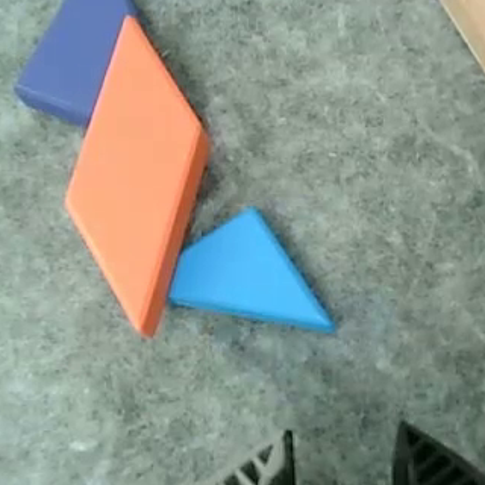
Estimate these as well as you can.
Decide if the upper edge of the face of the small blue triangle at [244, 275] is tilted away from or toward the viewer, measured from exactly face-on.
away
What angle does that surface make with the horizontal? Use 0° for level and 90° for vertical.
2°
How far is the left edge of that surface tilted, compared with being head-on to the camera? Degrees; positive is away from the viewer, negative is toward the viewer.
14
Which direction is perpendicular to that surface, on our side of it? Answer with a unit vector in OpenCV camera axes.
(-0.24, -0.36, -0.90)
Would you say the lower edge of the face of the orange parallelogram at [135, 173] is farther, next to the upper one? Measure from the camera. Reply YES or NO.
NO
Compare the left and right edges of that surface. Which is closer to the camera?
right
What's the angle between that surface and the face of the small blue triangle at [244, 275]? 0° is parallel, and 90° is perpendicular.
0°
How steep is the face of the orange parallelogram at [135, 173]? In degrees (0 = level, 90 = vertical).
2°
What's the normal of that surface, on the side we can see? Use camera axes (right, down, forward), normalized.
(-0.23, -0.36, -0.90)
